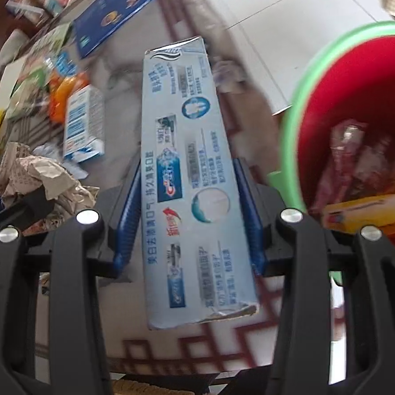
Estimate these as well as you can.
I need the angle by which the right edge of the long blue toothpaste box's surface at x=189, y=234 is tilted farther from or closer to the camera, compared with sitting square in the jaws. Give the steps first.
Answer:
Normal (right, down, forward): x=-0.19, y=-0.34, z=-0.92
Line between the fingertips: x=1.00, y=0.00, z=0.03
Result: 13 degrees closer
